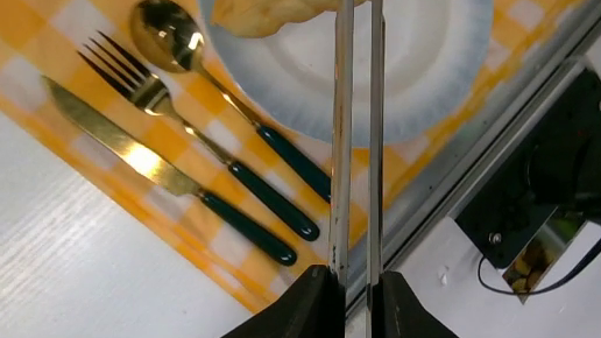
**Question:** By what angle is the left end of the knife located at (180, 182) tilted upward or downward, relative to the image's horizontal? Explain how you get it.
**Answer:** Ends: left (33, 86); right (297, 259)
Result: upward by 33°

